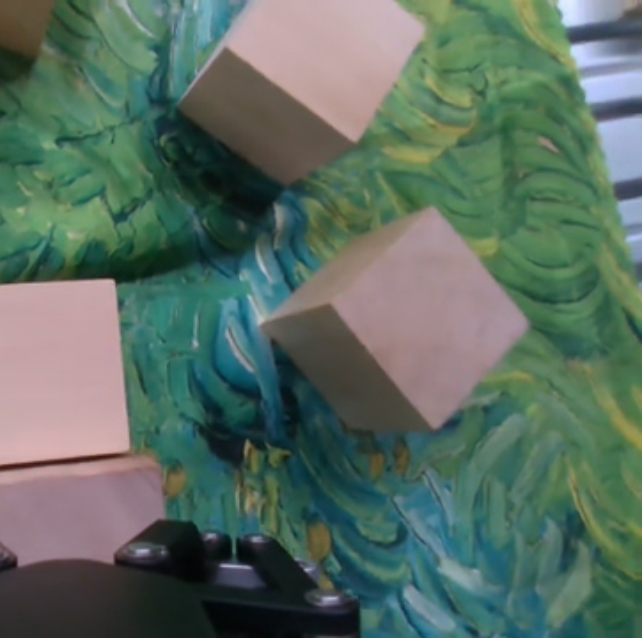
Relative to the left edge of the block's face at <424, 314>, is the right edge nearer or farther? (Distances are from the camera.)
farther
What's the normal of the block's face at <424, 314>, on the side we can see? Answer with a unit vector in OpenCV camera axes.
[0.46, -0.13, -0.88]
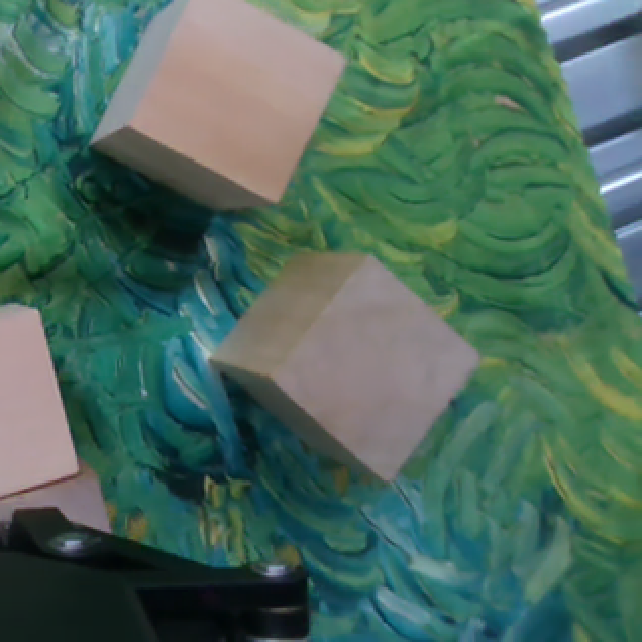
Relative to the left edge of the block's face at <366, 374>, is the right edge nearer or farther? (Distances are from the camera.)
farther
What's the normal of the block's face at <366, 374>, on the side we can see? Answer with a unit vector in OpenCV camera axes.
[0.45, 0.05, -0.89]
